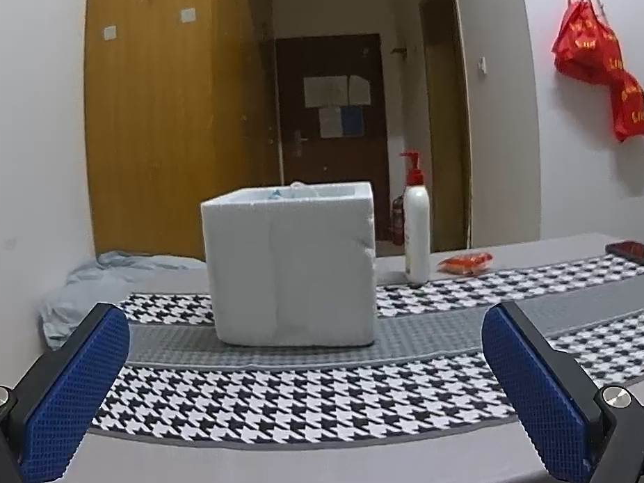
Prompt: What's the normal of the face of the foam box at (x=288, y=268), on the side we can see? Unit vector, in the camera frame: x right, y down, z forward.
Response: (-0.08, 0.22, -0.97)

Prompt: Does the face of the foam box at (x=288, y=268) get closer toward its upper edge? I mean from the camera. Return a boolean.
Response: true

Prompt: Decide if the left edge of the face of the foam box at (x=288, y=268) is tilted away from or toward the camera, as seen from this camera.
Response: away from the camera

